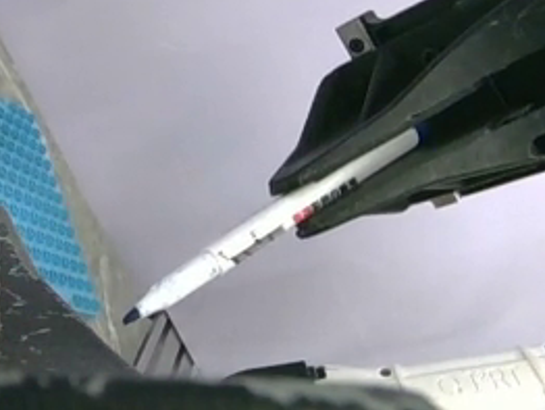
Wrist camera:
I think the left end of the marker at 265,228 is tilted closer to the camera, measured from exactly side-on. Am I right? Yep
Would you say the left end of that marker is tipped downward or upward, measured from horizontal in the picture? Down
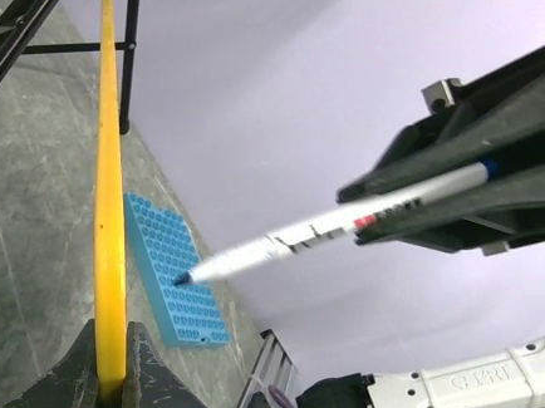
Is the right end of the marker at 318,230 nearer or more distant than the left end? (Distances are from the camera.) More distant
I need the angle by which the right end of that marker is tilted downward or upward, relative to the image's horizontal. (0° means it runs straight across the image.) Up by 19 deg
